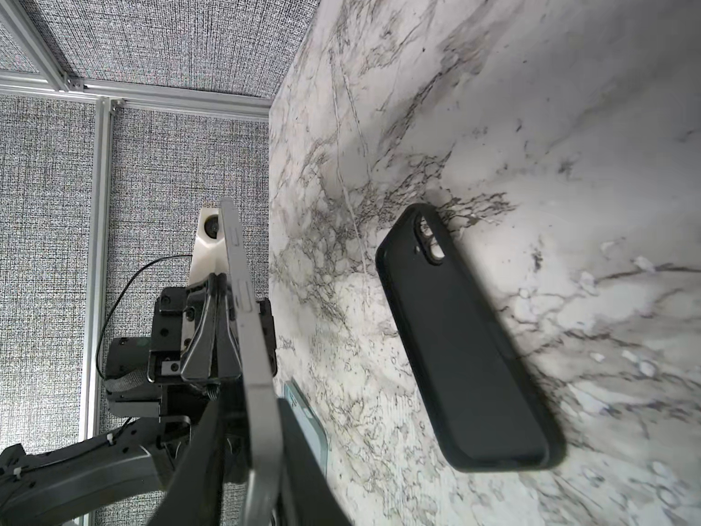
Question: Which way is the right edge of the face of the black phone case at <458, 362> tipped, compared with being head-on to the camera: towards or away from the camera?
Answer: towards

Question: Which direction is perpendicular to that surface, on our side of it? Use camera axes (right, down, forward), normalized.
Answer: x=-0.88, y=0.00, z=-0.47

